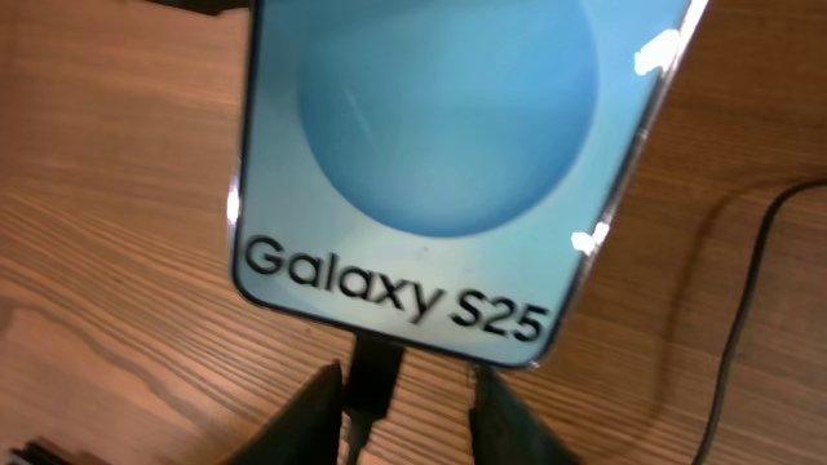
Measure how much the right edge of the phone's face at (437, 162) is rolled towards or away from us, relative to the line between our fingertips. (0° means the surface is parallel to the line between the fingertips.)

Towards by 6°.

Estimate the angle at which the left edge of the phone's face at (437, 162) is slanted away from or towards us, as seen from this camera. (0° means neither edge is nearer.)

Away by 3°.

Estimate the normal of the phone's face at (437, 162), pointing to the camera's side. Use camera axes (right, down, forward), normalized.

(-0.10, 0.28, -0.95)

